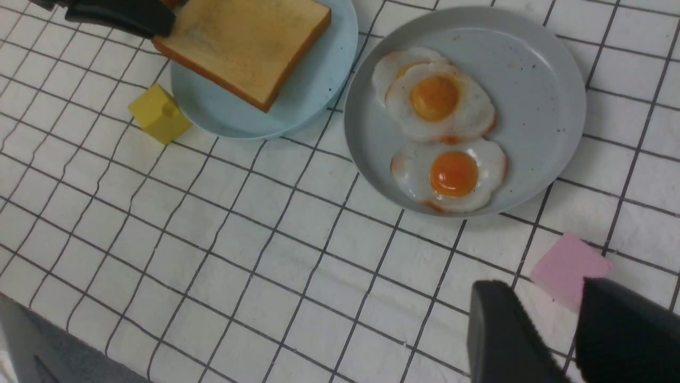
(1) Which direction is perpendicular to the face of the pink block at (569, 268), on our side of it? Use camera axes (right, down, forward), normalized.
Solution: (-0.29, -0.33, -0.90)
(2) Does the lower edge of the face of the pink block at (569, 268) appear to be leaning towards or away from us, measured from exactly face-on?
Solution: towards us
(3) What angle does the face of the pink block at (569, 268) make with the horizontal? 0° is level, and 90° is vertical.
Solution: 1 degree
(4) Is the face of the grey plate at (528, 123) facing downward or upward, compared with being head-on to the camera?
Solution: upward
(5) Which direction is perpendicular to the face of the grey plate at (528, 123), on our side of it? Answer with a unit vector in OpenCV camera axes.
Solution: (-0.21, -0.35, -0.91)
